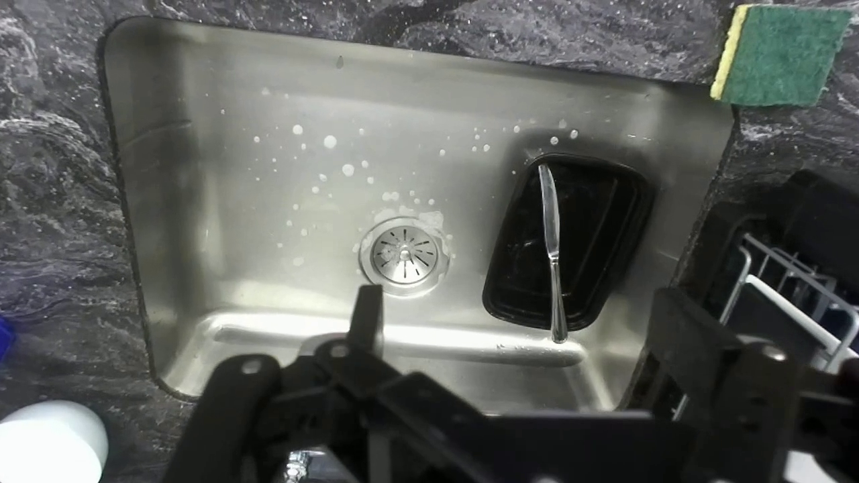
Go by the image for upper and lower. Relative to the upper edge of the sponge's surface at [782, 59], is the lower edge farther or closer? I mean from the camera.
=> farther
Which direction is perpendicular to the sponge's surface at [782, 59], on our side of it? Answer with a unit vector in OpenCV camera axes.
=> [0.05, 0.50, -0.86]
